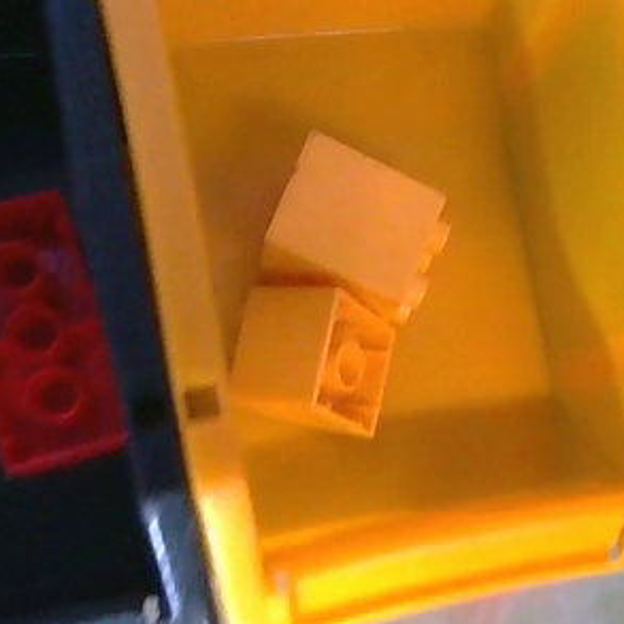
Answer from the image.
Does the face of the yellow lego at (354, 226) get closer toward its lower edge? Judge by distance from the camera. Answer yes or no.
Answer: yes
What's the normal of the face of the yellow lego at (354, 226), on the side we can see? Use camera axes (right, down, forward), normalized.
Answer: [0.11, -0.25, -0.96]
